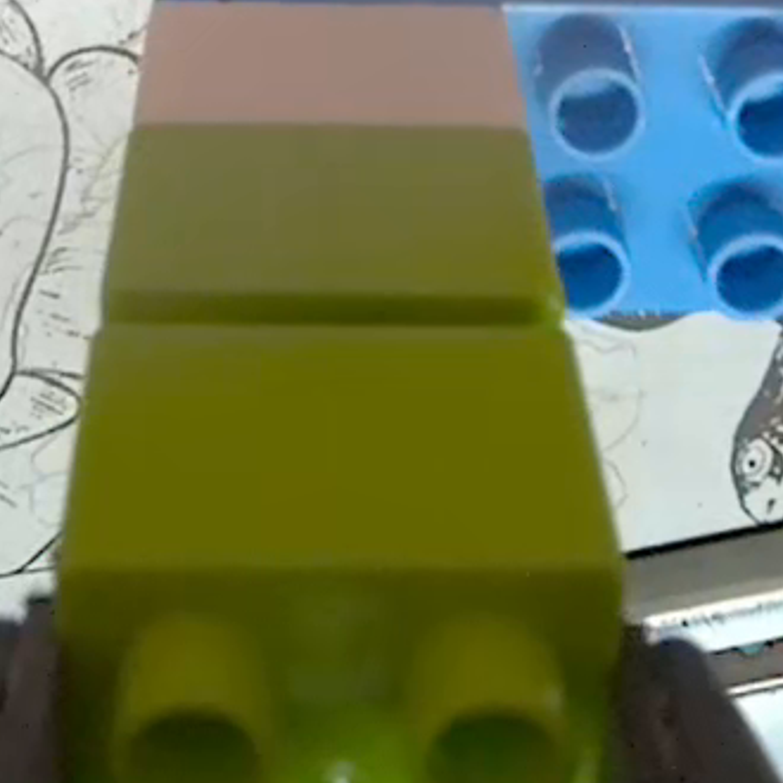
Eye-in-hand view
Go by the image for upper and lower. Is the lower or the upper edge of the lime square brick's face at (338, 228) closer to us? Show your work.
Normal (right, down, forward): (0.03, -0.75, -0.66)
Result: Lower

